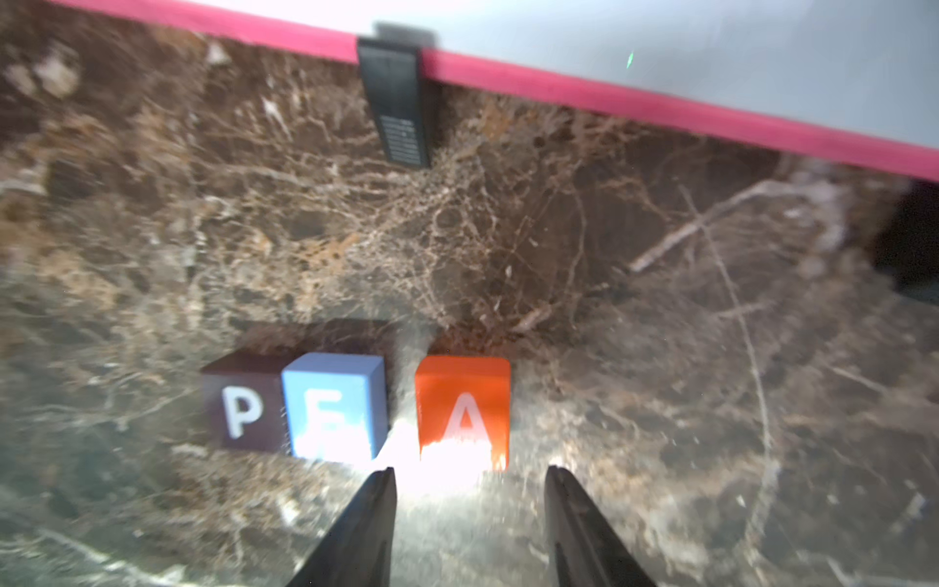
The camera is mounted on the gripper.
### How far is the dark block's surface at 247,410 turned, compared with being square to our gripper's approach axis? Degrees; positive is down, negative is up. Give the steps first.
Normal (right, down, forward): (-0.11, 0.21, -0.97)
Fingers: (0.00, -0.43, 0.90)
Result: -13

